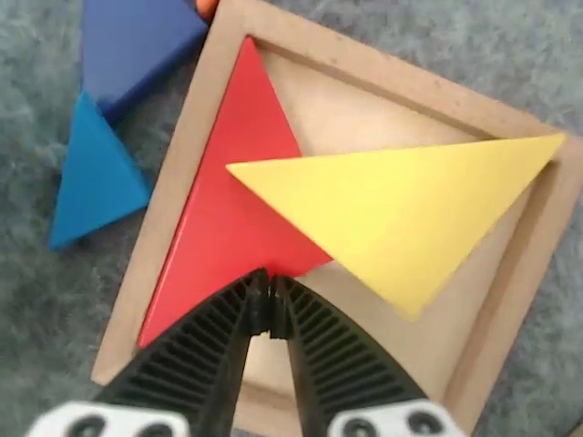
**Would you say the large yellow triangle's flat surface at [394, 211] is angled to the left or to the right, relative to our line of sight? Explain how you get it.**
Normal (right, down, forward): (0.08, 0.08, -0.99)
Result: Right.

